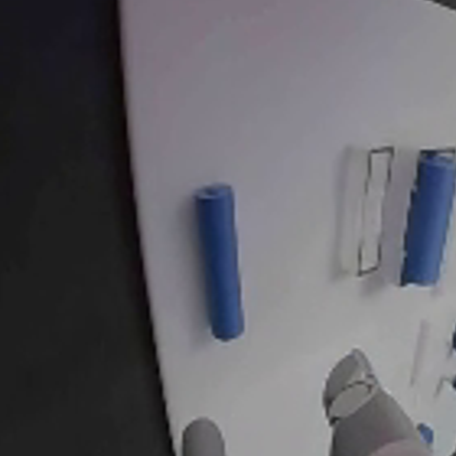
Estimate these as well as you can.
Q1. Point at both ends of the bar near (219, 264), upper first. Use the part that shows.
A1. (212, 186) and (227, 341)

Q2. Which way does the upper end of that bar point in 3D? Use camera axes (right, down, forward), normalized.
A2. x=-0.10, y=-0.94, z=-0.32

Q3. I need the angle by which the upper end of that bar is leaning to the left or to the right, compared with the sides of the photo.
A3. left by 5°

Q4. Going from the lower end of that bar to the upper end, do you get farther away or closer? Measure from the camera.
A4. closer

